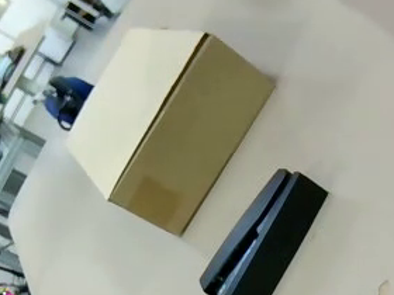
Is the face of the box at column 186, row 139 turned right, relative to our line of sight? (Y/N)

Y

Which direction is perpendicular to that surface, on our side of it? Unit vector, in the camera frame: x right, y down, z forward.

[0.41, 0.19, -0.89]

